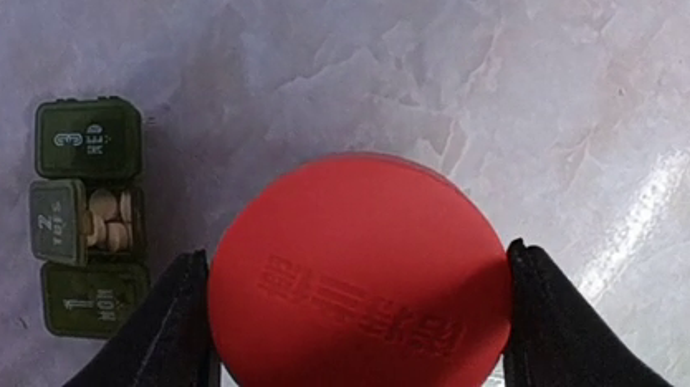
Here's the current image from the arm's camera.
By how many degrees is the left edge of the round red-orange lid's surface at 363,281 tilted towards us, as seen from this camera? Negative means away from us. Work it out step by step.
Normal (right, down, forward): [-0.02, 0.09, -1.00]
Result: 0
